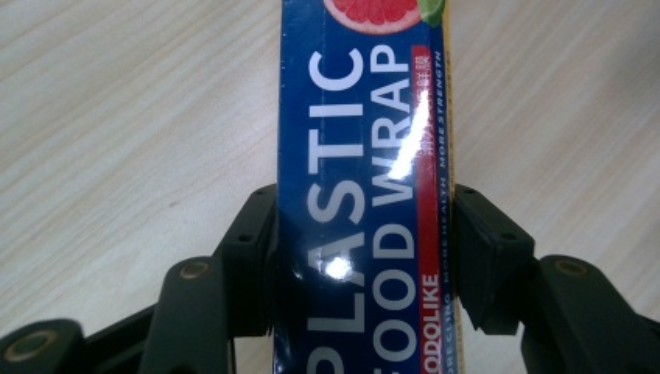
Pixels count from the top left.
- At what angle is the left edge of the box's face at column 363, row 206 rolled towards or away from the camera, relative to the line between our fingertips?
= Away by 8°
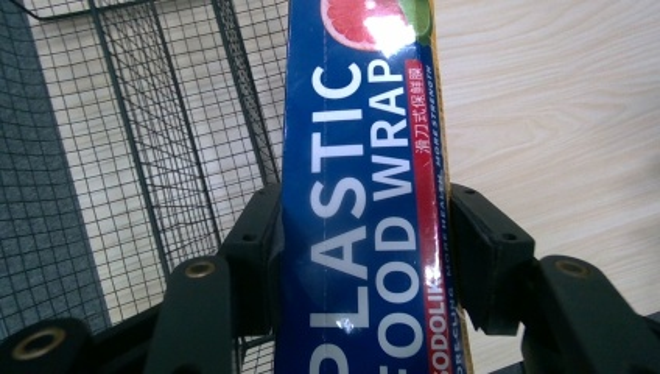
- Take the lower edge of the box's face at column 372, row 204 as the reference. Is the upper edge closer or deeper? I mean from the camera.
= Deeper
